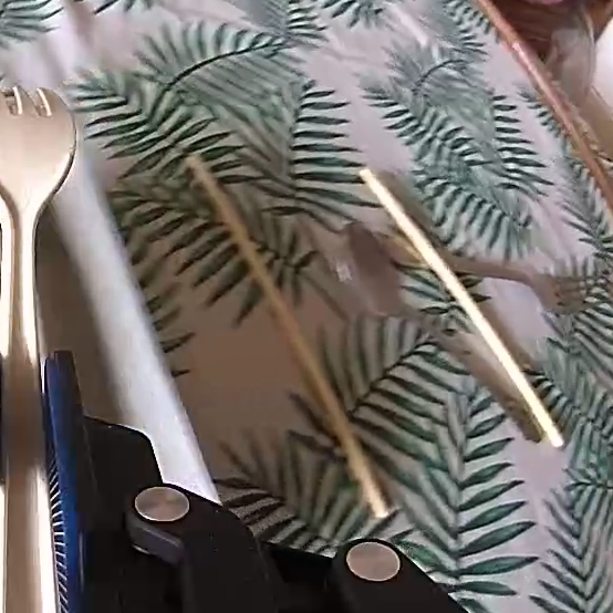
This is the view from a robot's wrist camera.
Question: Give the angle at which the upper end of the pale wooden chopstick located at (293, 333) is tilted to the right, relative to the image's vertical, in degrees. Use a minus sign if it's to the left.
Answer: -28

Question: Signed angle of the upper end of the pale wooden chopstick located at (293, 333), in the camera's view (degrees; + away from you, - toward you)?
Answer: 13

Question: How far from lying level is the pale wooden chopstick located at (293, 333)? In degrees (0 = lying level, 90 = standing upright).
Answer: 0 deg

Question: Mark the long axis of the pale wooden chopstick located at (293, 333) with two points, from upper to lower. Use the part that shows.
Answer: (191, 153) and (383, 518)

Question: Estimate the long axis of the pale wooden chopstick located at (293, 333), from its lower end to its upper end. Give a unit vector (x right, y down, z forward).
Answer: x=-0.48, y=-0.84, z=0.23

